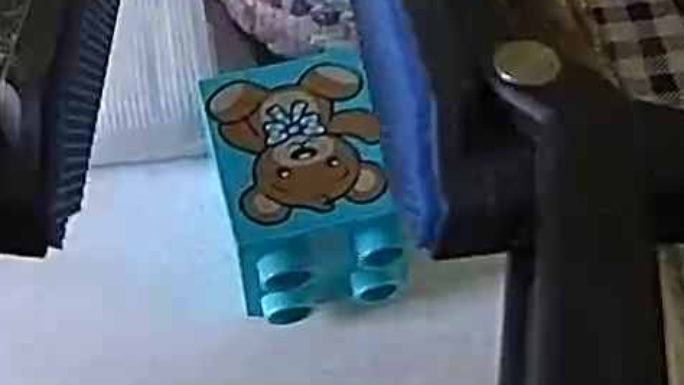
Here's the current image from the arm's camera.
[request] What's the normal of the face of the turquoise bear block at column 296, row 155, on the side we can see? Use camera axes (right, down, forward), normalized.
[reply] (0.02, -0.51, -0.86)
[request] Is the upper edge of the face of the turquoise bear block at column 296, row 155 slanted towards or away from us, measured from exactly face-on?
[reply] Away
